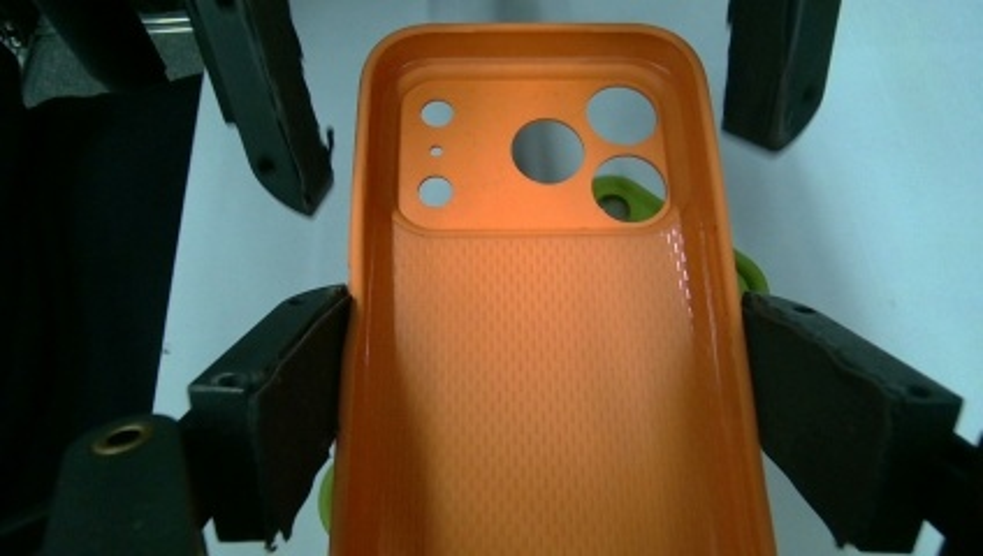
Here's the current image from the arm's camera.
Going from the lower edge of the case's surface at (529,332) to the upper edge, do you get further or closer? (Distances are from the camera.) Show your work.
Normal (right, down, forward): [0.03, -0.28, -0.96]
Result: further

